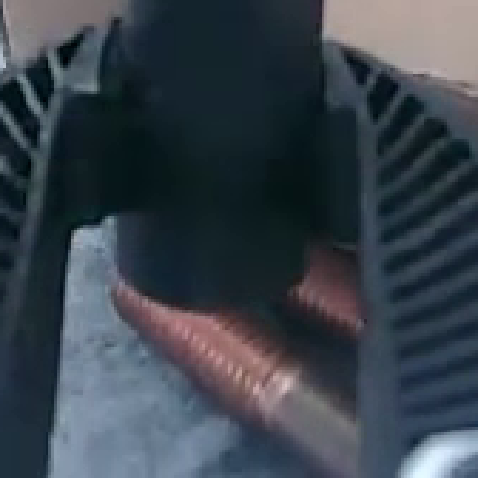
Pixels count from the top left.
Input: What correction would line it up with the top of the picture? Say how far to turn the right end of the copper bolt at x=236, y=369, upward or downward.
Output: Turn it upward by 32°
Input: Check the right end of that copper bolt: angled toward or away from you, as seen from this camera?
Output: Toward me
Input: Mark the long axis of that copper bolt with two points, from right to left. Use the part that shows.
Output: x=366, y=450 and x=111, y=291
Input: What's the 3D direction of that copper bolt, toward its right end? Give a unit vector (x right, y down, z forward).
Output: [0.75, 0.39, -0.53]
